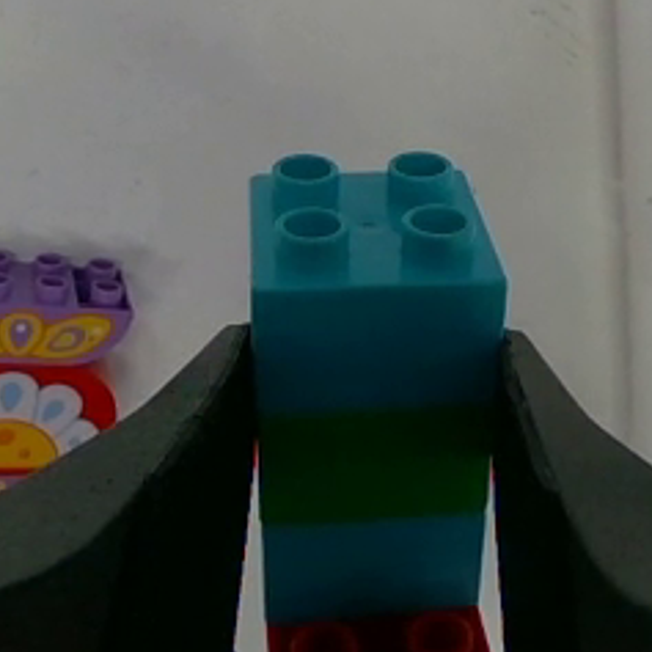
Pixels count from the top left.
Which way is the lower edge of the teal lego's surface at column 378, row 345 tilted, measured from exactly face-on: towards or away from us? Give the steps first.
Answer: Normal (right, down, forward): [0.04, 0.52, -0.85]
Result: Away
